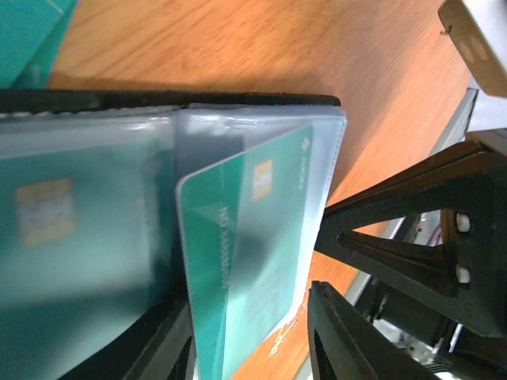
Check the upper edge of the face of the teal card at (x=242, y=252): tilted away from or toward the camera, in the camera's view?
toward

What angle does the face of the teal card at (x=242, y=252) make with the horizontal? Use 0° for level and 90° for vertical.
2 degrees

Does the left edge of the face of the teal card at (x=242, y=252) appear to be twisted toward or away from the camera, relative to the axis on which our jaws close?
toward

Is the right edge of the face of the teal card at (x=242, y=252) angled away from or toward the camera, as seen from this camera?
away

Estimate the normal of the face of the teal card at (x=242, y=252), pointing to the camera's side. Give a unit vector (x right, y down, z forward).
(0.77, 0.33, -0.55)

